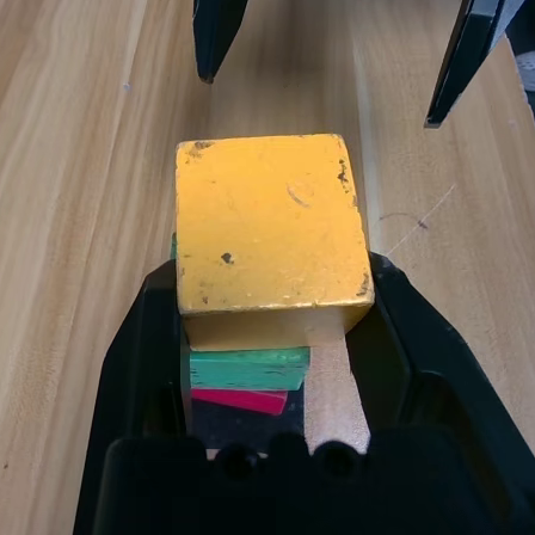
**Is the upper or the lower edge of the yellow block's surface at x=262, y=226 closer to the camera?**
Lower

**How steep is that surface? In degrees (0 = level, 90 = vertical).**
5°

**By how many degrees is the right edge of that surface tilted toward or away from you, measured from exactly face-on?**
5° away

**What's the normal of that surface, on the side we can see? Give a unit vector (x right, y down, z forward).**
(0.08, -0.36, -0.93)

